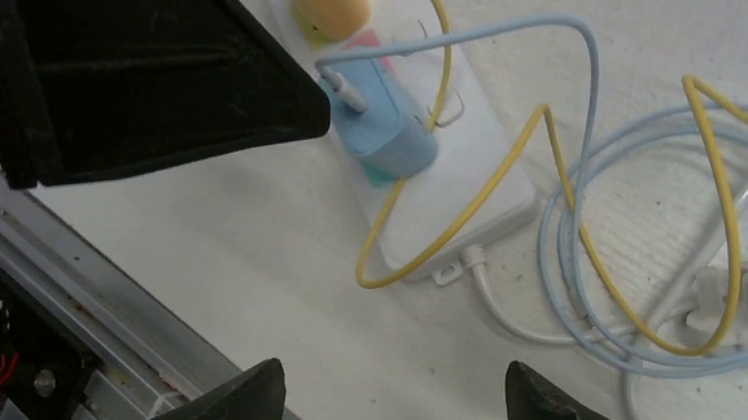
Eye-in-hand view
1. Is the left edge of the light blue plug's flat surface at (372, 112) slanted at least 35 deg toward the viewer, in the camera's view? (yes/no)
No
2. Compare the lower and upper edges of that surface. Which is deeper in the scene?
The upper edge
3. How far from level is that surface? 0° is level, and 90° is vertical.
8 deg
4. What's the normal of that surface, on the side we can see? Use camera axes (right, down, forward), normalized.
[-0.32, -0.13, -0.94]
